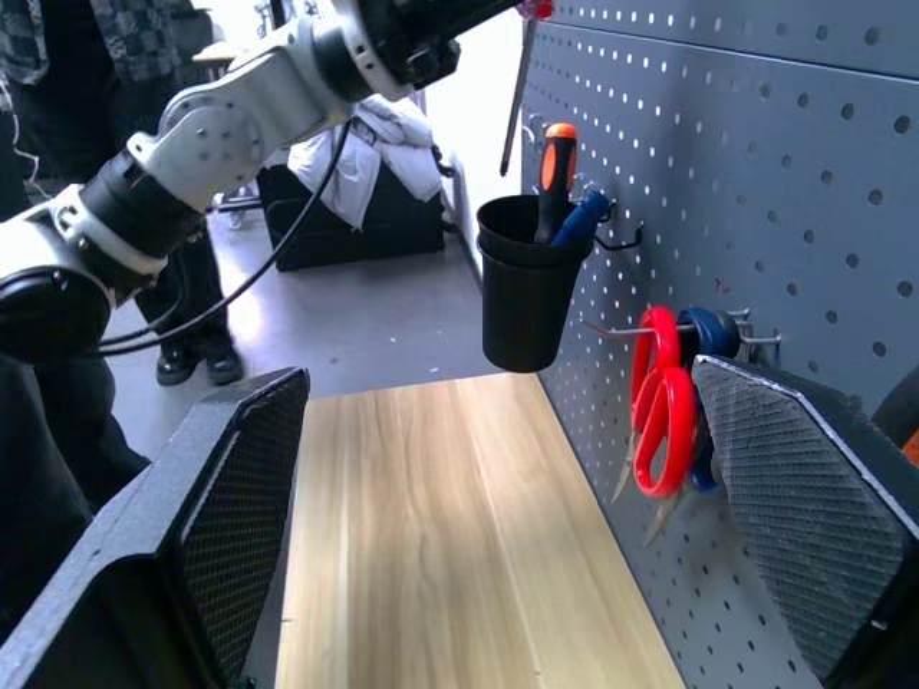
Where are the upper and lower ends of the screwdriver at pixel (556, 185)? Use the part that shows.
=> (566, 123) and (547, 244)
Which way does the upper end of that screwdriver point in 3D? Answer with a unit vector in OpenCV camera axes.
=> x=0.14, y=-0.98, z=-0.15
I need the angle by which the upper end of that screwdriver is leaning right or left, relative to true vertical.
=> 9° right.
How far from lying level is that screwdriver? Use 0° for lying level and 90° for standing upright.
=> 64°.
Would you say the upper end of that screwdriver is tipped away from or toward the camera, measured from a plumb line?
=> Away.
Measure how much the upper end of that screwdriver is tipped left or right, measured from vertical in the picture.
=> 9° right.
